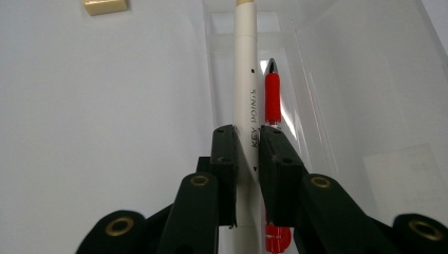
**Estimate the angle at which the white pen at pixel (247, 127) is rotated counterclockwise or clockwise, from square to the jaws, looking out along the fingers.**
0°

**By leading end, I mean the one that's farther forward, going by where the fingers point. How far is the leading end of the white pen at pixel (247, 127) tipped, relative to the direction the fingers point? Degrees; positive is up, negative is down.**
61

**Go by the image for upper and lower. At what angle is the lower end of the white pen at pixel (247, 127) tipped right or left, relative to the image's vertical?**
right by 1°

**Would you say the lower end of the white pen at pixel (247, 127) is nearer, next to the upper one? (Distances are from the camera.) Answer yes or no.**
yes

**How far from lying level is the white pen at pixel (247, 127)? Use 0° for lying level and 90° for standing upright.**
5°

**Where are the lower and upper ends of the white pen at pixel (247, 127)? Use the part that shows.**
(249, 253) and (244, 0)

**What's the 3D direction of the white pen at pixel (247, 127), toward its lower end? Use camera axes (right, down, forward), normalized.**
[0.00, 0.98, -0.21]

